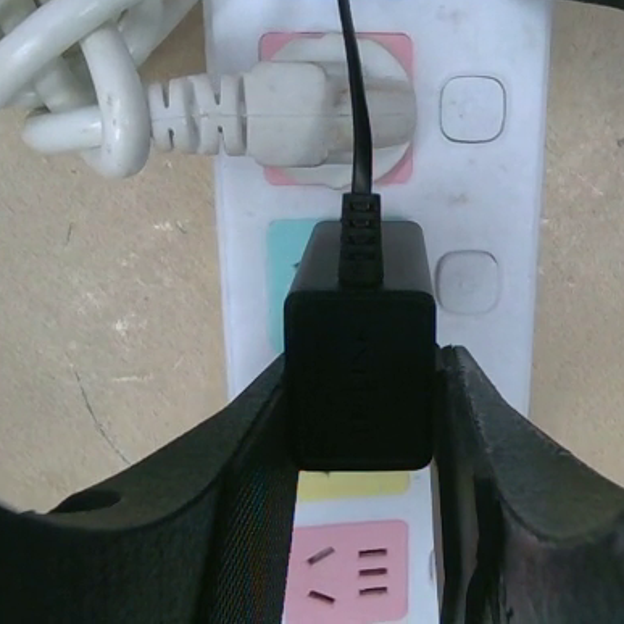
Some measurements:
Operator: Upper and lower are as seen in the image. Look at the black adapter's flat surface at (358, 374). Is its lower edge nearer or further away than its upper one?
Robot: Further away
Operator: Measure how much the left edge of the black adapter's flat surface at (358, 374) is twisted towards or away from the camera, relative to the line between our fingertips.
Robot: Towards by 5 deg
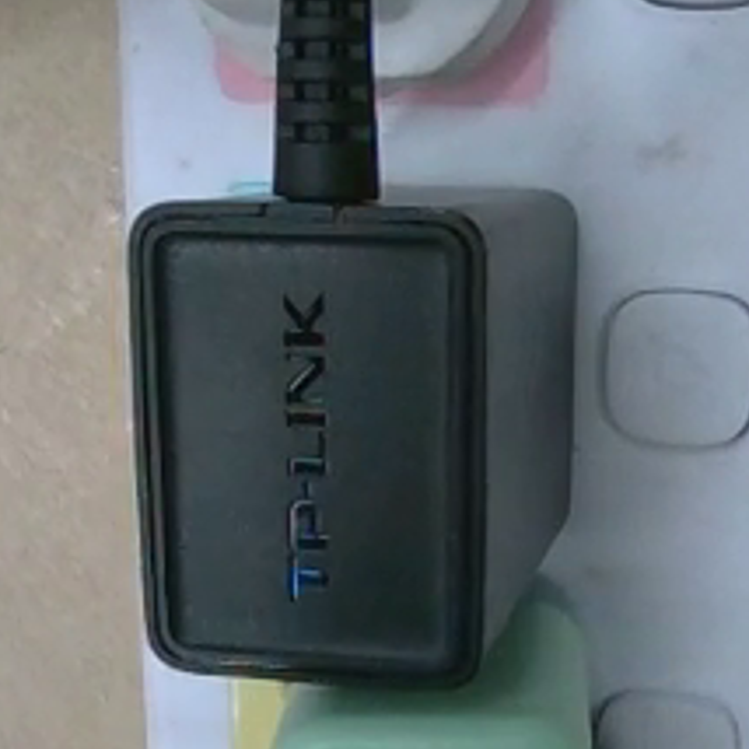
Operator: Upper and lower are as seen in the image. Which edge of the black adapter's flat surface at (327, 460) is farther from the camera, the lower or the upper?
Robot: Lower
